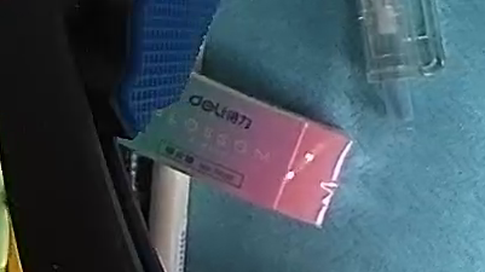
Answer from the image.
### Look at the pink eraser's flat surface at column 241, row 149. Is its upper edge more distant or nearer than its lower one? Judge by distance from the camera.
nearer

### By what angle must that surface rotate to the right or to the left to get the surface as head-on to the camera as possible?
turn it right by 10°

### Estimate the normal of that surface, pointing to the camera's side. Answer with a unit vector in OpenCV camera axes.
[-0.16, 0.12, -0.98]

